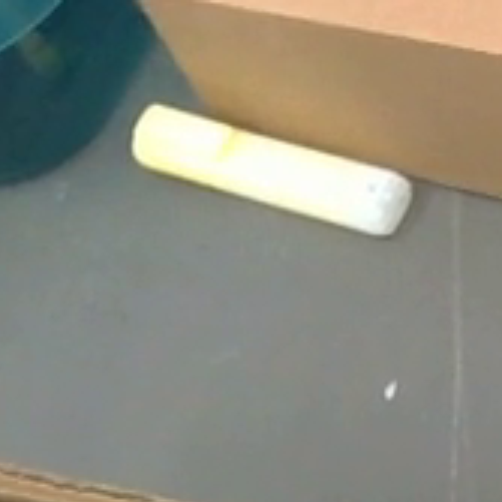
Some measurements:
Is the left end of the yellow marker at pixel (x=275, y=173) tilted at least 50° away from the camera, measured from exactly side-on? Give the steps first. Ends: left (x=133, y=131); right (x=408, y=213)
Axis, right to left (right, down, forward): (-0.77, -0.21, 0.60)
Result: No
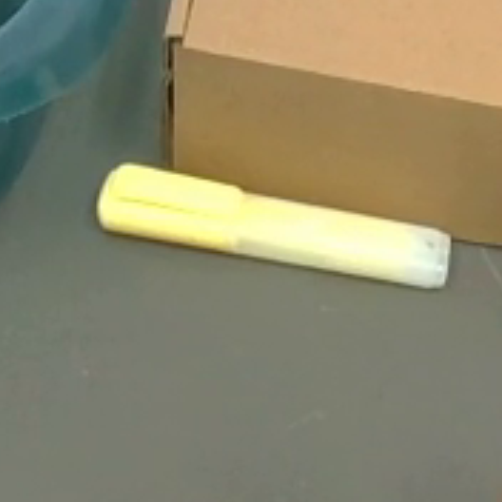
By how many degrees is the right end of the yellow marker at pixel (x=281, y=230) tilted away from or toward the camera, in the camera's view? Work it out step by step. Ends: right (x=449, y=263); left (x=99, y=195)
Axis, left to right (right, down, forward): (0.99, 0.17, -0.02)
Result: 0°
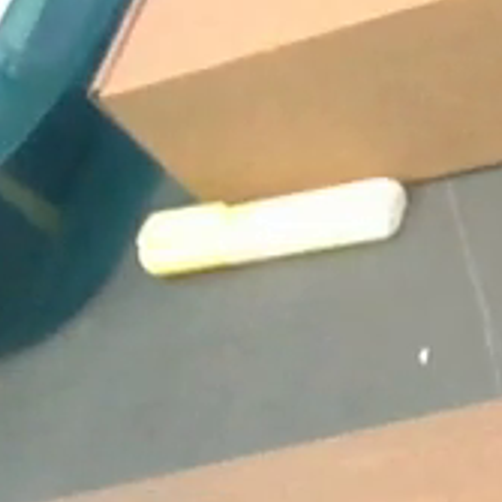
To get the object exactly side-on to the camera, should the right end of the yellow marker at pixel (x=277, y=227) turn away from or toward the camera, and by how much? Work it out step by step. Ends: right (x=408, y=206); left (x=136, y=250)
Axis, left to right (right, down, forward): (0.73, -0.16, -0.67)
Result: Turn it 41° away from the camera
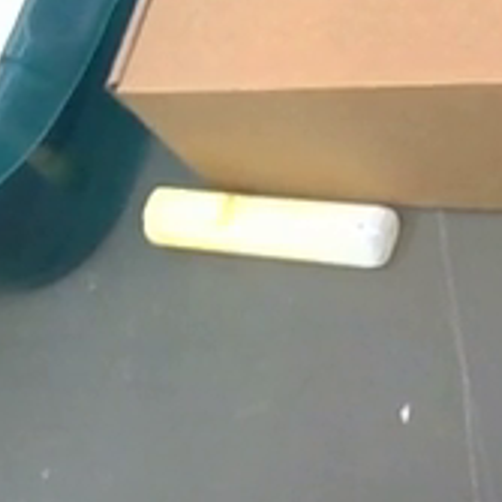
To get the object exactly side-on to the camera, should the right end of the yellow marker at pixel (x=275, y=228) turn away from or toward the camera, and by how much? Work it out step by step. Ends: right (x=398, y=240); left (x=145, y=216)
Axis, left to right (right, down, forward): (0.75, 0.05, -0.65)
Result: Turn it 40° away from the camera
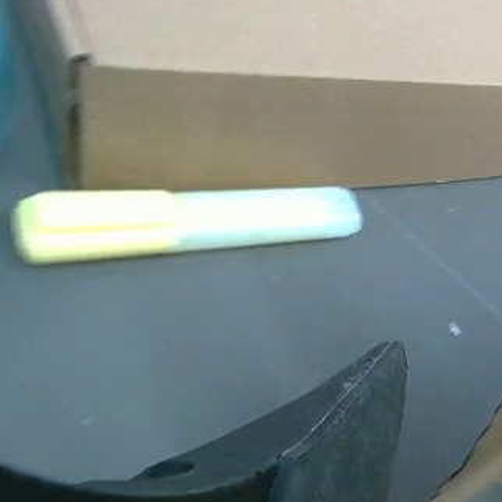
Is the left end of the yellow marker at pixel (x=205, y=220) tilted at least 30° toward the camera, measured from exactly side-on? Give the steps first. Ends: left (x=12, y=233); right (x=360, y=210)
Axis, right to left (right, down, forward): (-0.93, 0.11, -0.35)
Result: No
